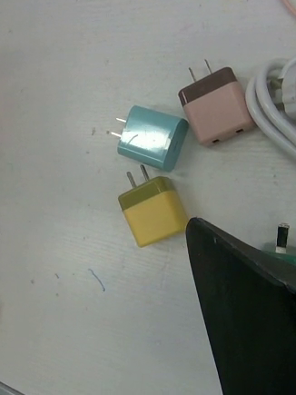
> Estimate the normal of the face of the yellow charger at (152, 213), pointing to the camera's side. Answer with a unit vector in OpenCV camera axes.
x=-0.35, y=0.03, z=-0.94
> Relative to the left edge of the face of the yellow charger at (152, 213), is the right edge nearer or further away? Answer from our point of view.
Nearer.
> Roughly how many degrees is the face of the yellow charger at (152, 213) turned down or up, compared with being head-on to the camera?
Down by 4°.
